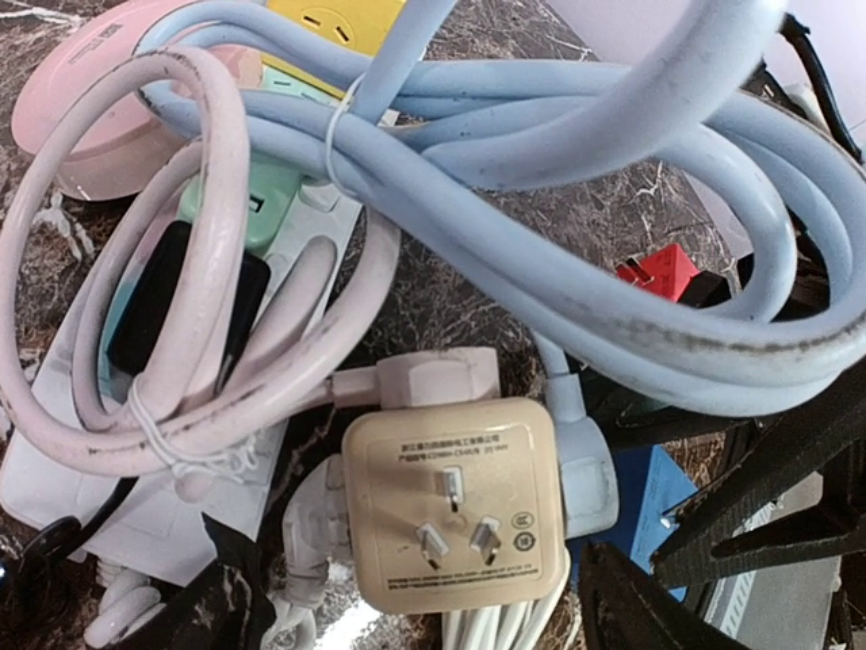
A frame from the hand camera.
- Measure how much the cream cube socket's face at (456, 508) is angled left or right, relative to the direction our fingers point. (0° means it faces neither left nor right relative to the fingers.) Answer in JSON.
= {"direction": "left", "degrees": 3}
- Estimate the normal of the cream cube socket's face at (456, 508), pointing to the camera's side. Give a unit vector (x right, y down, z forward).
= [-0.03, -0.18, -0.98]
